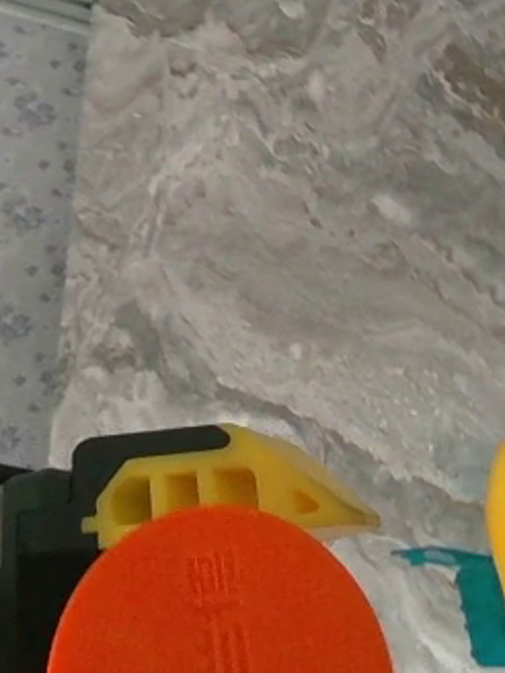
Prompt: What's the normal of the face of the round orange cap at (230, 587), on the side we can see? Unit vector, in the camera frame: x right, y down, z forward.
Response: [0.09, -0.36, -0.93]

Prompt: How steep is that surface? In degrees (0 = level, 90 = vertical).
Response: 59 degrees

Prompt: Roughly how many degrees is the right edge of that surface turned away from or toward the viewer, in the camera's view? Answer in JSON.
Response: {"direction": "away", "degrees": 4}

